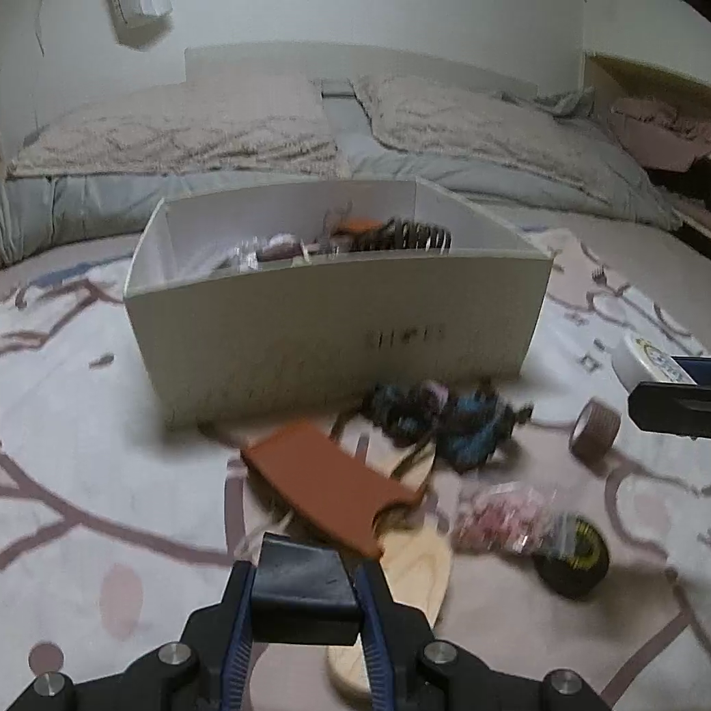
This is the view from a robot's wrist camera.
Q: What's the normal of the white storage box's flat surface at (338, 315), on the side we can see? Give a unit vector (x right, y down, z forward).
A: [0.29, 0.56, -0.77]
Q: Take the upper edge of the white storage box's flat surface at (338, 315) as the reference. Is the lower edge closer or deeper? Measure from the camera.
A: deeper
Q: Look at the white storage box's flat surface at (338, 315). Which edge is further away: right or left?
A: right
